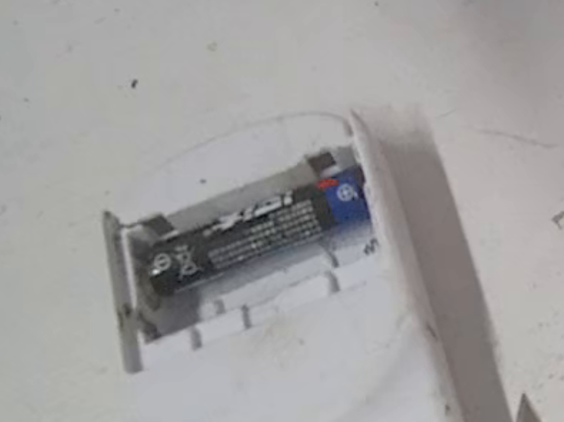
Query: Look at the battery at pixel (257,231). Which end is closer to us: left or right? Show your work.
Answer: Ends: right (368,188); left (142,277)
Axis, left to right (right, down, forward): (0.91, -0.36, -0.19)
Result: Right
